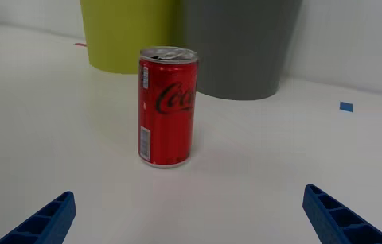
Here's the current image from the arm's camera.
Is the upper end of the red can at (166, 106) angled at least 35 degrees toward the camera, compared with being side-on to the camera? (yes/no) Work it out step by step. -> Ends: upper (171, 46); lower (161, 166)
Axis, lower to upper (right, down, forward): x=0.10, y=-0.89, z=-0.44
Result: No.
